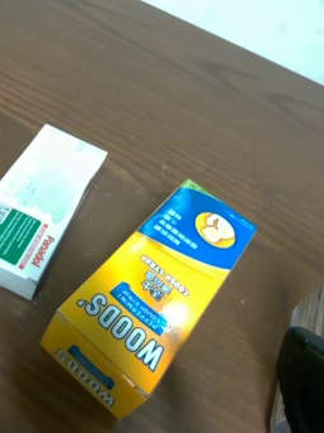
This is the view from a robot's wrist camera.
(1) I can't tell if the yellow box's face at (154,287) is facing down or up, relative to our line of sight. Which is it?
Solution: up
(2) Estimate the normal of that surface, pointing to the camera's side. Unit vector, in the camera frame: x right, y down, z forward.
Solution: [0.38, -0.60, -0.70]
